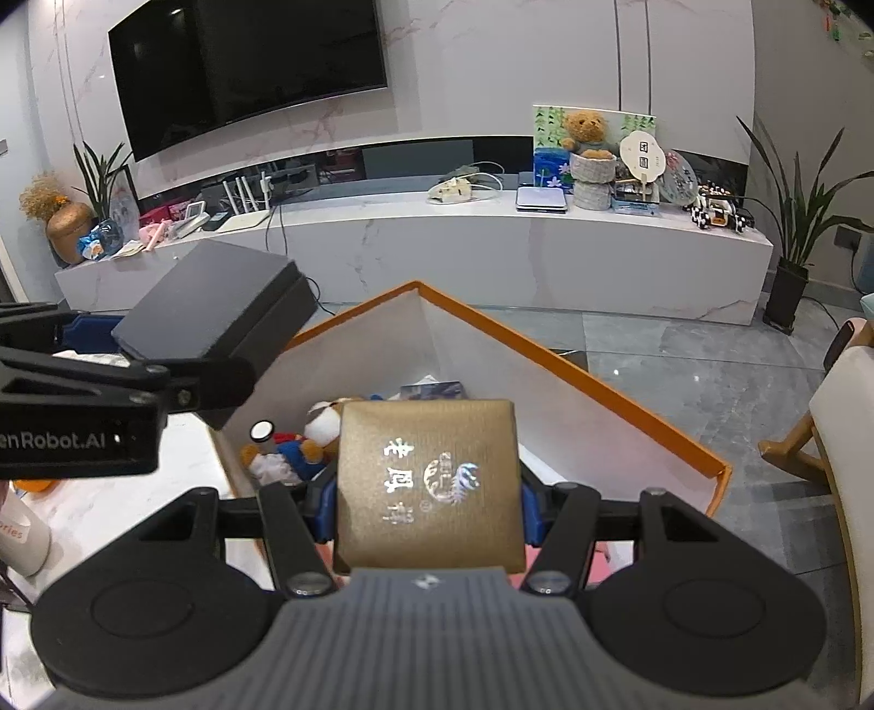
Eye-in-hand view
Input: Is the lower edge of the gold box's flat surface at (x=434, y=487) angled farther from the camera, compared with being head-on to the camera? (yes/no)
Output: no
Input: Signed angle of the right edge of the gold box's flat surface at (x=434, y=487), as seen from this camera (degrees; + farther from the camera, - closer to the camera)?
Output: 2
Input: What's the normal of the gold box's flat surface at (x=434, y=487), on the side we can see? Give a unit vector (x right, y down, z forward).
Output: (0.03, -0.49, -0.87)
